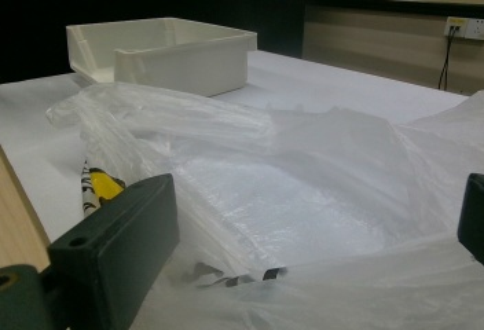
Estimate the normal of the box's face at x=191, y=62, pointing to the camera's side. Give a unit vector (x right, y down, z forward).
[0.61, 0.47, -0.64]
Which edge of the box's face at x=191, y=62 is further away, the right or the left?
right
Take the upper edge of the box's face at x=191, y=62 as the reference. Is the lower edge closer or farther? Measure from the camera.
farther
